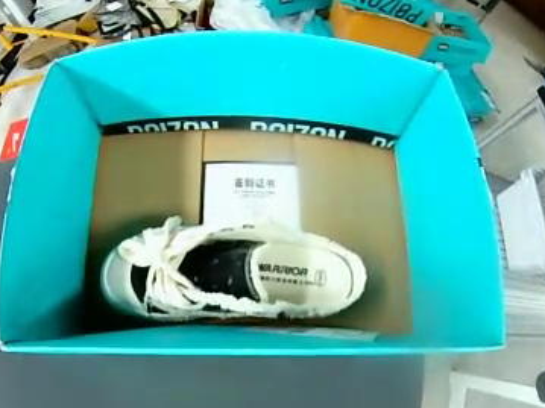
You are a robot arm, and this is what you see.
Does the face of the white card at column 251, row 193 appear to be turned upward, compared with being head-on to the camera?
Yes.

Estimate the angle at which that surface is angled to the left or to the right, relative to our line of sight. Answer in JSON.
{"direction": "right", "degrees": 1}

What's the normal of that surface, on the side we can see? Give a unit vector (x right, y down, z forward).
[0.07, -0.37, -0.93]

